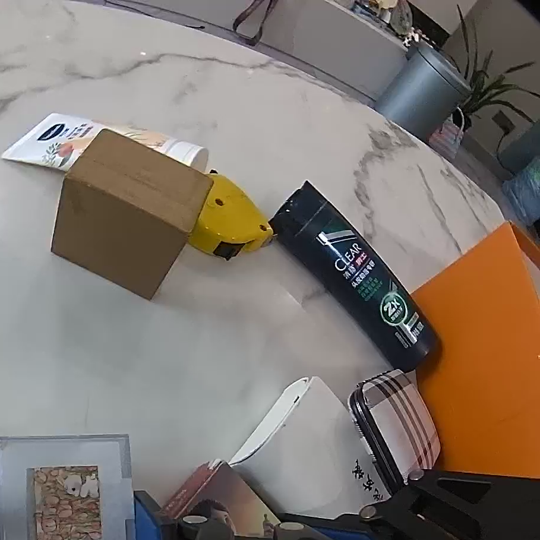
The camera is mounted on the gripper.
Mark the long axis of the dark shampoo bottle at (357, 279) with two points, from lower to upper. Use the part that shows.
(422, 362) and (284, 203)
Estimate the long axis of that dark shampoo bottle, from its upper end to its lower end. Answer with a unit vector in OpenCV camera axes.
(0.72, 0.70, 0.01)
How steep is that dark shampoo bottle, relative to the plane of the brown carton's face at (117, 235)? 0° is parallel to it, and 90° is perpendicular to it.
20 deg.
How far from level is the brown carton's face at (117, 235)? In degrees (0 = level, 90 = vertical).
89 deg.
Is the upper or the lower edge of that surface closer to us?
Upper.
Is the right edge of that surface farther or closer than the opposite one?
Closer.
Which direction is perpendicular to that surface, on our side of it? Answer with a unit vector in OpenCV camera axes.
(-0.19, 0.69, -0.70)
